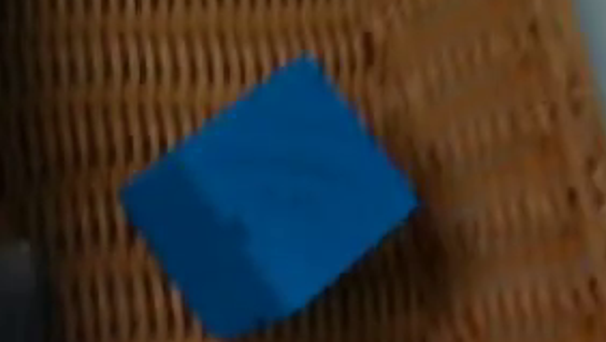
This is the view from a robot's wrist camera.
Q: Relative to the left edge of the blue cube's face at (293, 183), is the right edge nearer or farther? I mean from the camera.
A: Farther
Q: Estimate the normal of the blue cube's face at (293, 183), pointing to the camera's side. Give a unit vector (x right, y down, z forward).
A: [0.43, -0.20, -0.88]
